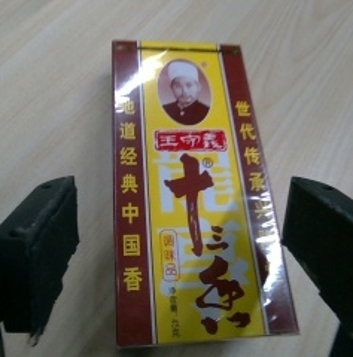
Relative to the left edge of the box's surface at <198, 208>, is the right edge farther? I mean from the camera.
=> Yep.
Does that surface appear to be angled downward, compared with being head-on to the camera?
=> Nope.
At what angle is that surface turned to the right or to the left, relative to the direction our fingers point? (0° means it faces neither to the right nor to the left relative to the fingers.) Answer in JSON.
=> {"direction": "right", "degrees": 7}
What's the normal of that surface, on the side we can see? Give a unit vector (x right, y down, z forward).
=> (0.16, -0.36, -0.92)
